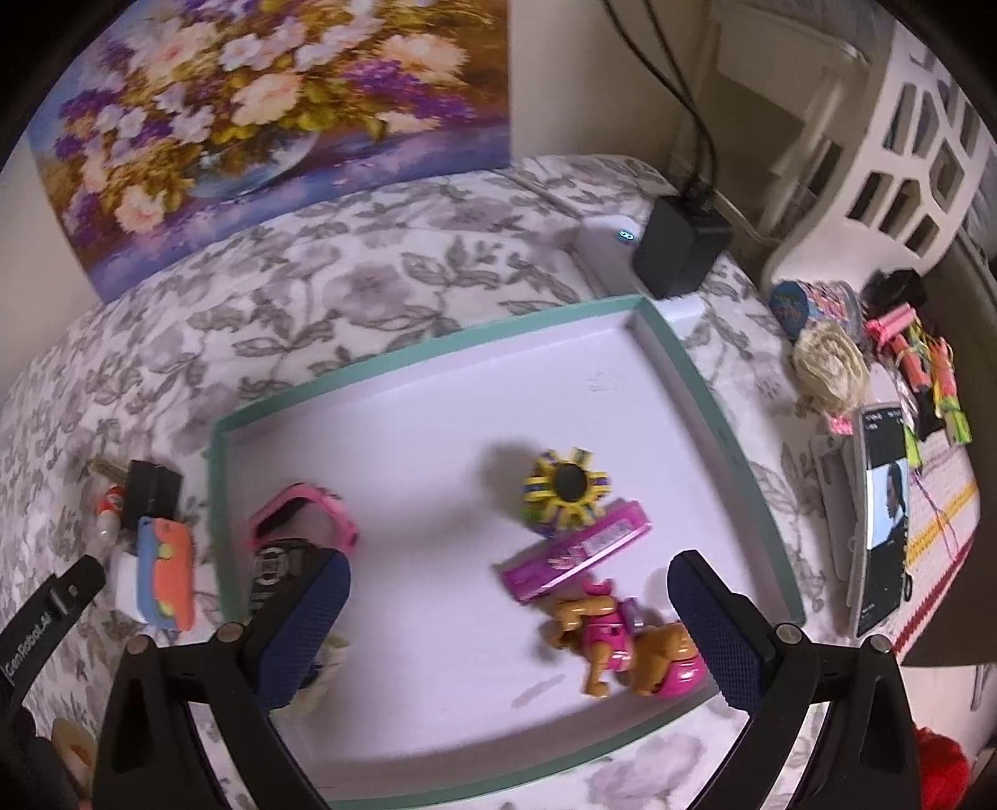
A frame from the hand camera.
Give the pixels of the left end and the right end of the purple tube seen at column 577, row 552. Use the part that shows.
column 508, row 591 and column 643, row 510
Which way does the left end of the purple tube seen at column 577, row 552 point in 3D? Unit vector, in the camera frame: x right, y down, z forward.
x=-0.88, y=0.42, z=-0.22
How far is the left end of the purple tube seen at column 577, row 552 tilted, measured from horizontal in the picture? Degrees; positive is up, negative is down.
-31
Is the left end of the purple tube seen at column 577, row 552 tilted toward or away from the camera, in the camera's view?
toward the camera
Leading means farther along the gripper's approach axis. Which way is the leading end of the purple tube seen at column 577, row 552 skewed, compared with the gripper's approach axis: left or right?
right
